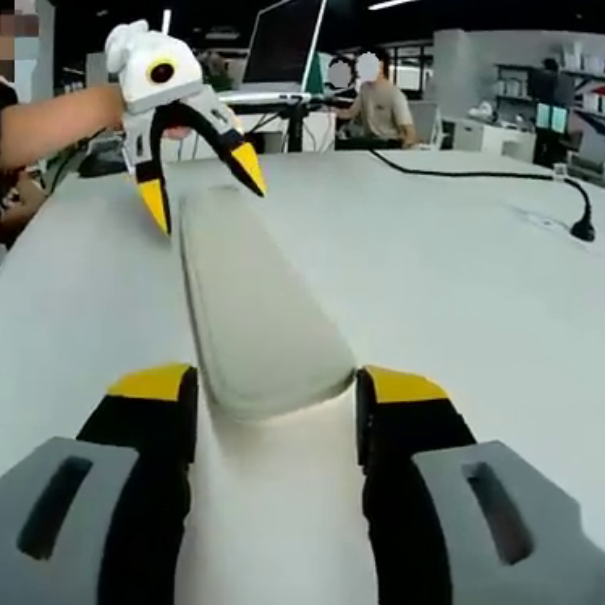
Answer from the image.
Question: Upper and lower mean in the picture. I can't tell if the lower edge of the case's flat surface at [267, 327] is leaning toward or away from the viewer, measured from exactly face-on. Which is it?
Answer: toward the viewer

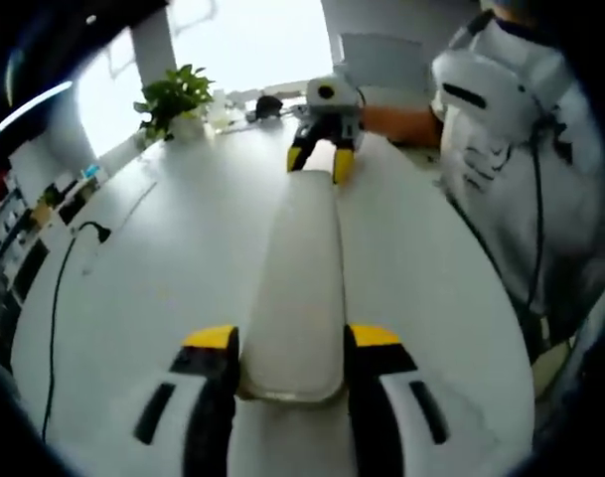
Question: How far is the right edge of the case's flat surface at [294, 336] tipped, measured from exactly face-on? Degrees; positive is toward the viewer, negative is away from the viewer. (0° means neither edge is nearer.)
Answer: 3

